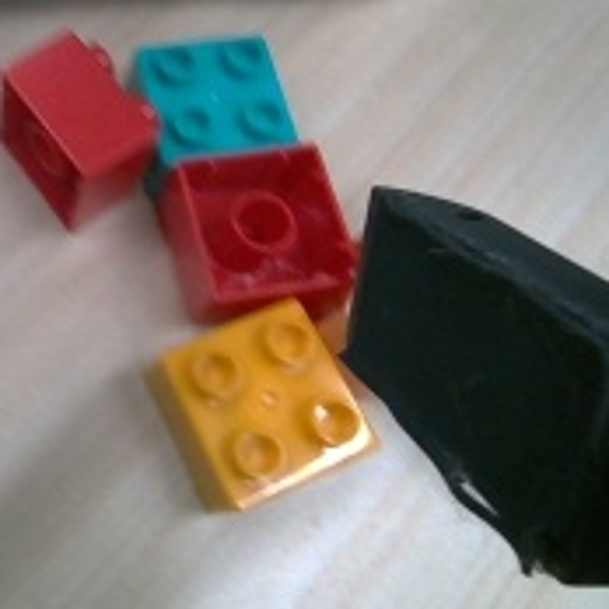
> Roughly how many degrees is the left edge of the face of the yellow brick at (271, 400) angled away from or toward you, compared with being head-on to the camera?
15 degrees toward.
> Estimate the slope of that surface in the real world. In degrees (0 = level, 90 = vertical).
5 degrees.
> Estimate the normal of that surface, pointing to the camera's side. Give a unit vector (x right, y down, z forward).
x=0.30, y=-0.22, z=-0.93
